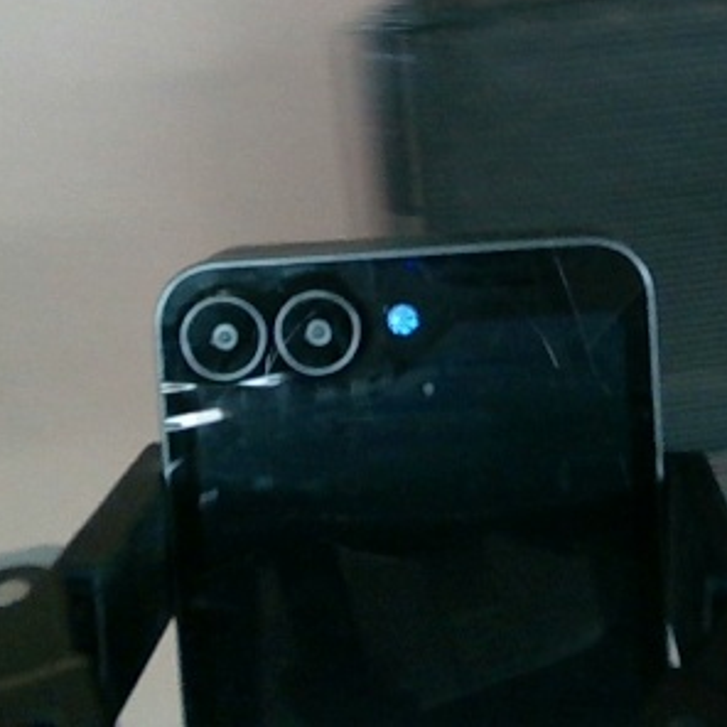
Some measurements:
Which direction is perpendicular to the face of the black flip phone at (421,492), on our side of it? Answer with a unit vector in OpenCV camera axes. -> x=-0.07, y=0.27, z=-0.96
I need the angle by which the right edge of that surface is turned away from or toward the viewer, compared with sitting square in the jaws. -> 3° away
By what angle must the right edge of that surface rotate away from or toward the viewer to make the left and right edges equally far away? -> turn it 1° away from the viewer
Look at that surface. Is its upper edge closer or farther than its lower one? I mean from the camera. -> closer
